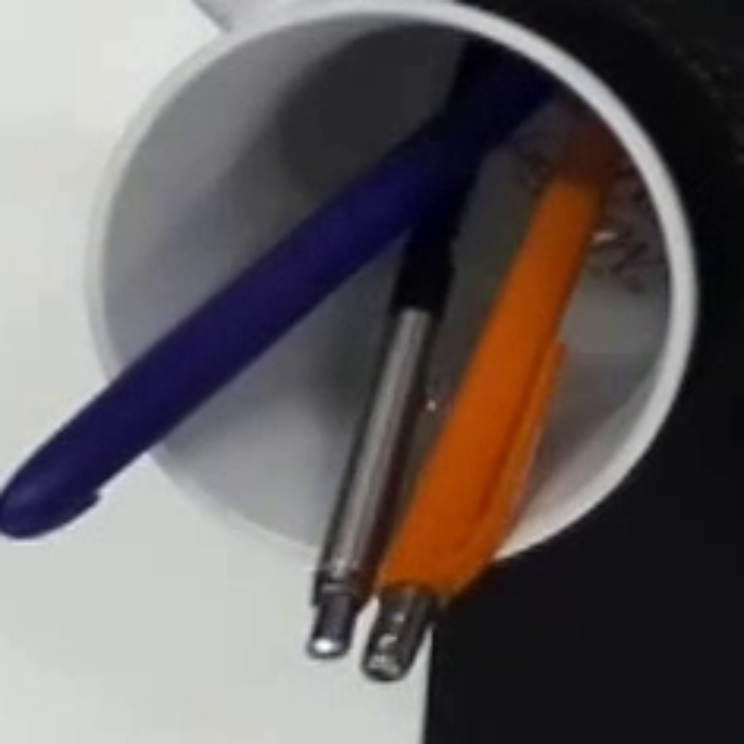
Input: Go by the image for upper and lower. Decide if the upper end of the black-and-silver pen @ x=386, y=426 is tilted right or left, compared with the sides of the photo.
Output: Right
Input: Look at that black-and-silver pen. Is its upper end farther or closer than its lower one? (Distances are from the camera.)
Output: Farther
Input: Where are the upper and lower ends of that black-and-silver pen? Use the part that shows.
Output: x=444, y=205 and x=324, y=660
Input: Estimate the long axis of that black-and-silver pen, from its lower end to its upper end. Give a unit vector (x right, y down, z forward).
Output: (0.17, -0.81, 0.56)
